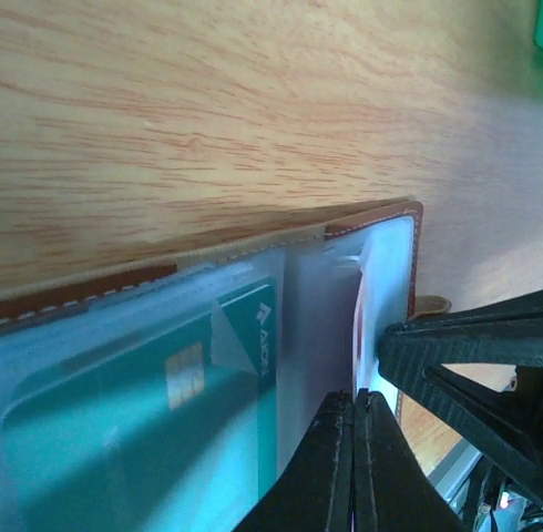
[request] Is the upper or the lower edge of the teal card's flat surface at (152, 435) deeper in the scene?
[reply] lower
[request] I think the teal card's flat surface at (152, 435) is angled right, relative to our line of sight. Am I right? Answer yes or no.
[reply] yes
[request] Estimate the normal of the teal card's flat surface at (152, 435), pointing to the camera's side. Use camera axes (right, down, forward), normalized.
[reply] [0.76, 0.20, -0.61]
